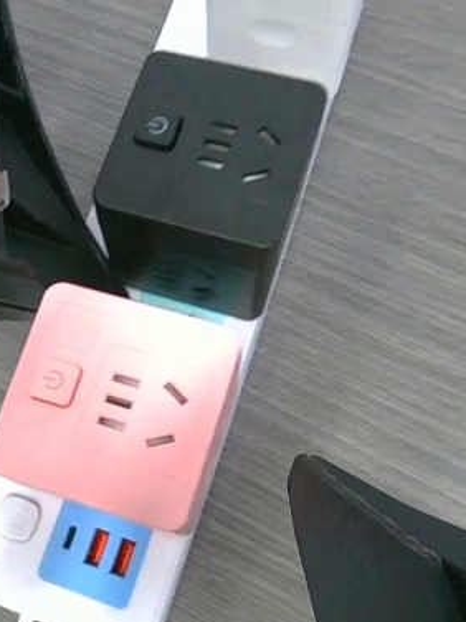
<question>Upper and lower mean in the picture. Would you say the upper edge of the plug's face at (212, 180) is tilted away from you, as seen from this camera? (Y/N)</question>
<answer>Y</answer>
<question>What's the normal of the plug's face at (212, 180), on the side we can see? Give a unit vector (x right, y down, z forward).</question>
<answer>(0.07, -0.34, -0.94)</answer>
